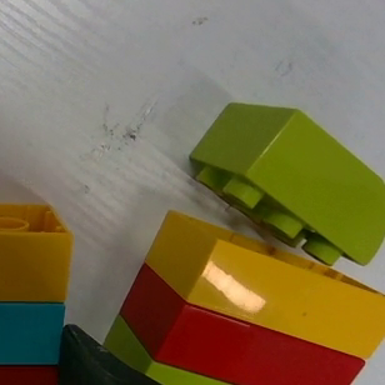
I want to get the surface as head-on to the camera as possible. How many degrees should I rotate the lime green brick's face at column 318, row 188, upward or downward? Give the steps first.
Normal (right, down, forward): [0.46, 0.19, -0.87]
Result: turn it up by 14°
